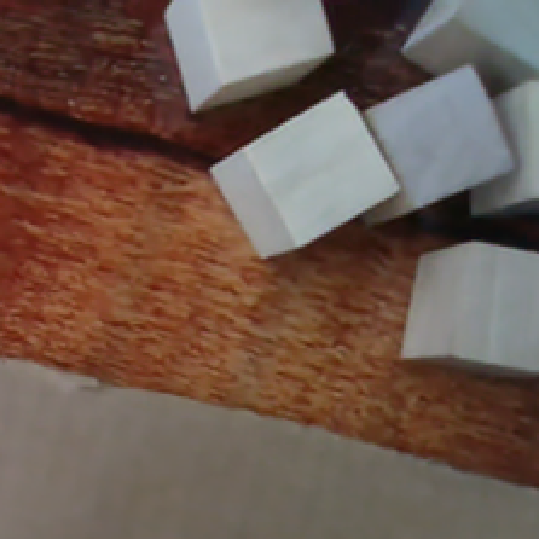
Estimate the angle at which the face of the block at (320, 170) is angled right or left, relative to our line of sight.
right by 15 deg

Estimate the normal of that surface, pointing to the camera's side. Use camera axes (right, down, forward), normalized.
[0.23, -0.13, -0.97]

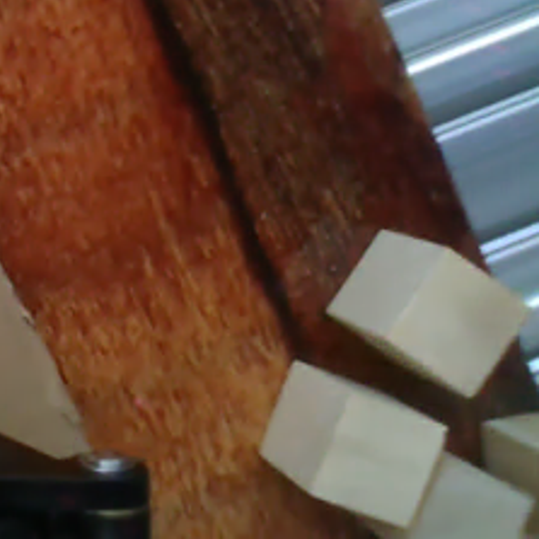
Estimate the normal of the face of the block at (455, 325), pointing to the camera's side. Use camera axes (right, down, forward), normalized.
[0.45, 0.15, -0.88]

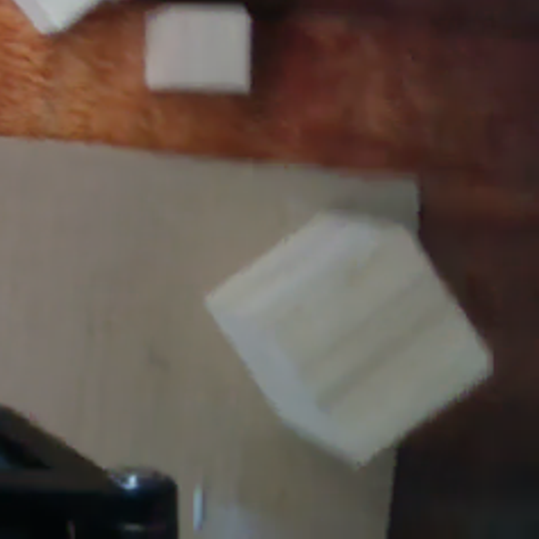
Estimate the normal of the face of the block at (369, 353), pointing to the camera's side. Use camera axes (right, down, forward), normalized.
[0.33, 0.01, -0.94]

